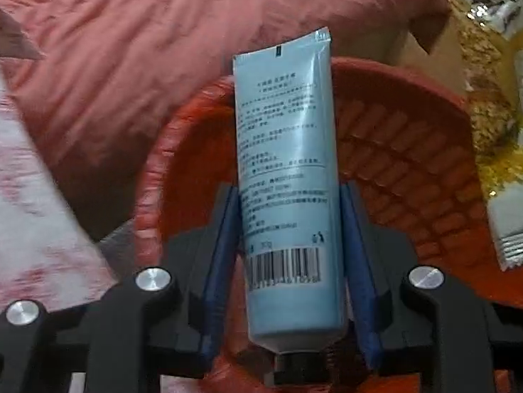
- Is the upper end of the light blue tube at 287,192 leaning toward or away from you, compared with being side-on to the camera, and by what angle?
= Away from me by 24 degrees.
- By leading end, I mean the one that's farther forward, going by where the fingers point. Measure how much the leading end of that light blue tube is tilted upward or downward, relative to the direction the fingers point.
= Upward by 41 degrees.
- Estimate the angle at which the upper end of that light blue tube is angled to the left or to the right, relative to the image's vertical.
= To the left by 1 degree.
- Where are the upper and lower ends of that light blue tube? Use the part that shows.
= 285,29 and 288,353
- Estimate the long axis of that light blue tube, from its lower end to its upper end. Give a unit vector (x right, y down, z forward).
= x=0.02, y=-0.94, z=0.35
